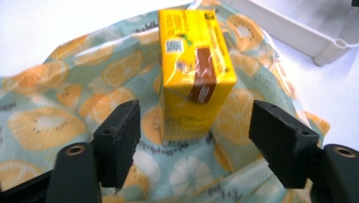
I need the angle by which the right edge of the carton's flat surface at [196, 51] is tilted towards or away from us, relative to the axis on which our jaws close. 4 degrees away
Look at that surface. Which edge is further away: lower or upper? upper
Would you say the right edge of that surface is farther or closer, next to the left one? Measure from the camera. farther
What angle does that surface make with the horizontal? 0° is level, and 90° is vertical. 1 degree
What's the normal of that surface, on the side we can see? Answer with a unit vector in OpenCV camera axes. (0.08, -0.47, -0.88)
